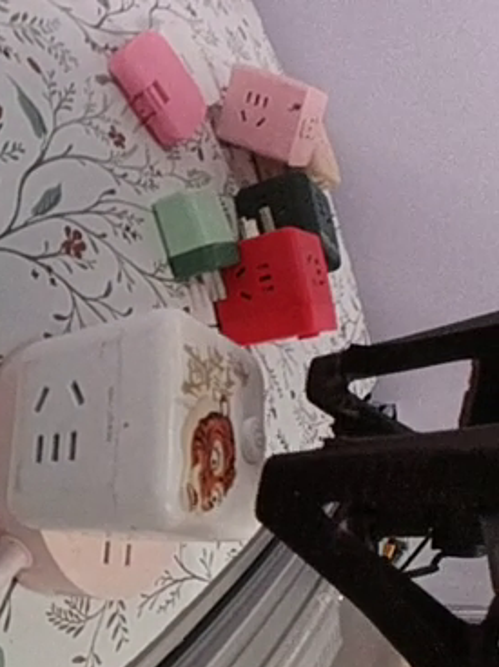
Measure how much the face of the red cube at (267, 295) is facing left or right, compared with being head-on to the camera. 16 deg left
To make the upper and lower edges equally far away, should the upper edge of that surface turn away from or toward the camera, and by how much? turn it 2 deg away from the camera
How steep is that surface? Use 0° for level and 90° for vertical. 85 deg
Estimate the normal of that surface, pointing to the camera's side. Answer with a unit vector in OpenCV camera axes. [-0.30, 0.09, -0.95]
